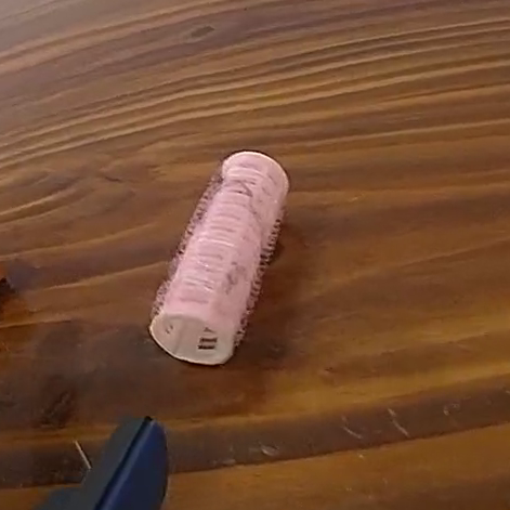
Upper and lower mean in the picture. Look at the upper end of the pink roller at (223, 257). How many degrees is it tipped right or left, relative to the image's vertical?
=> Right by 20°
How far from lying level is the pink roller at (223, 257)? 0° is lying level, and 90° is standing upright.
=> 3°
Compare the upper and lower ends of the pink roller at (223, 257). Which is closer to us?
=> Lower
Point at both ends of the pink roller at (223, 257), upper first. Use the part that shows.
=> (262, 153) and (185, 361)
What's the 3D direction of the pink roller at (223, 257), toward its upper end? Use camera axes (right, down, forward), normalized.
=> x=0.25, y=-0.75, z=0.61
